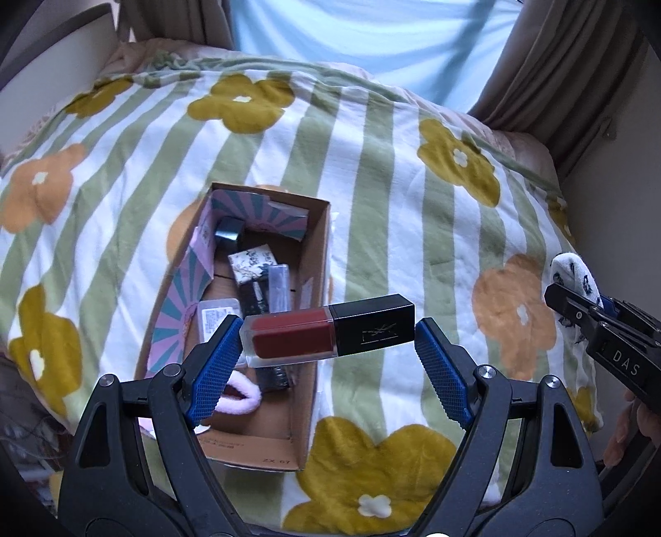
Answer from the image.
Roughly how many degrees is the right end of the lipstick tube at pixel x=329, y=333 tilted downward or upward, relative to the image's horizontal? Upward by 10°.
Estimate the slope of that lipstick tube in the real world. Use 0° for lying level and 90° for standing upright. 7°.
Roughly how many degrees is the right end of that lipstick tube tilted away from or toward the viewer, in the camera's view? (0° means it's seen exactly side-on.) Away from the viewer by 4°.
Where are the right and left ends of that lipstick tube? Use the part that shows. x=416, y=314 and x=241, y=346
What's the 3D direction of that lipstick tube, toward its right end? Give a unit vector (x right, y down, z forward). [0.98, -0.16, 0.11]
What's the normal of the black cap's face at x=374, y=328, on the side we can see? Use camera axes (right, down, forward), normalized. [0.15, 0.15, -0.98]
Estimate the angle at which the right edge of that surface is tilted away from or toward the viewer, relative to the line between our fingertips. Away from the viewer by 8°.
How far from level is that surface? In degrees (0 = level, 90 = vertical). 32°.
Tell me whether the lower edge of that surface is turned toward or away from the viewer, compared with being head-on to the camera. Away from the viewer.
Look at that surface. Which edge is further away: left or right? The right edge.
